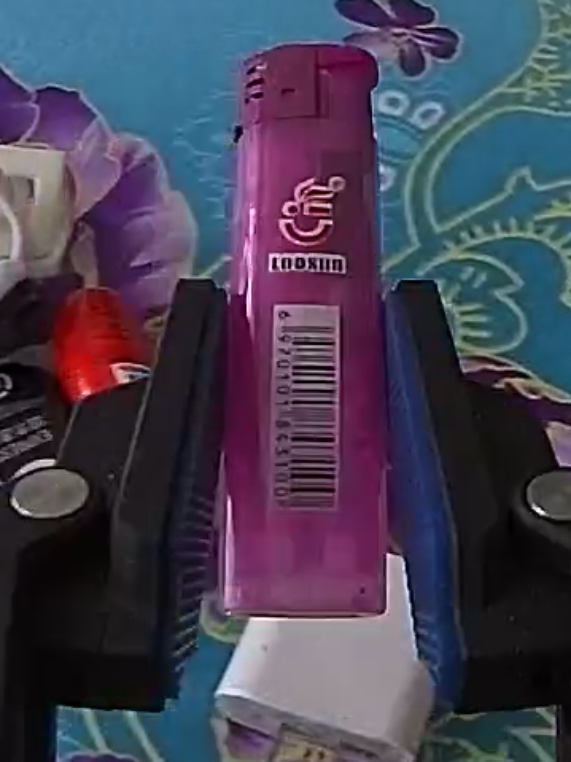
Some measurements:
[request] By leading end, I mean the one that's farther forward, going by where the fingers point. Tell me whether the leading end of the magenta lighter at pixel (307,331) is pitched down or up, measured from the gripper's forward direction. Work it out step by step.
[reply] Ends: upper (304,45); lower (310,616)
Axis, lower to upper (right, down, forward): x=0.00, y=-0.93, z=0.37
Fingers: x=0.00, y=-0.57, z=0.82
Result: up
